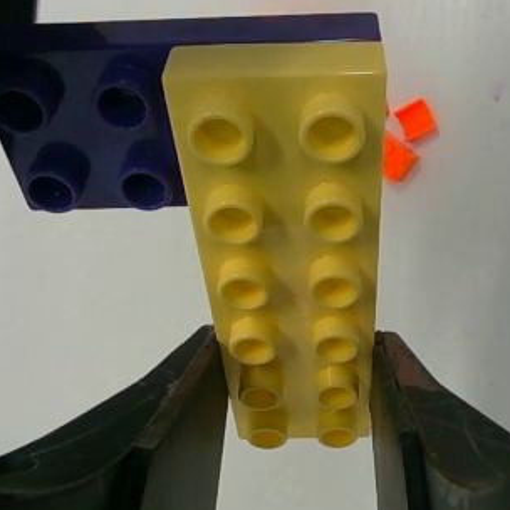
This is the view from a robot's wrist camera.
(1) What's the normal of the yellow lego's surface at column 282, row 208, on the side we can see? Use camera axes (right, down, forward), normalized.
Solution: [-0.08, 0.66, -0.74]
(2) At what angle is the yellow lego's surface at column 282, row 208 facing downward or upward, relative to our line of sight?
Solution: Down by 38°
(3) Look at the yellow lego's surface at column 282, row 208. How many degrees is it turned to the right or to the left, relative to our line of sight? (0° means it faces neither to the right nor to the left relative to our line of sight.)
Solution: Left by 3°
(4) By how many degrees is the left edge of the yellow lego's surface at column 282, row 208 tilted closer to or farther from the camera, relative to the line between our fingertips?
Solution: 0°
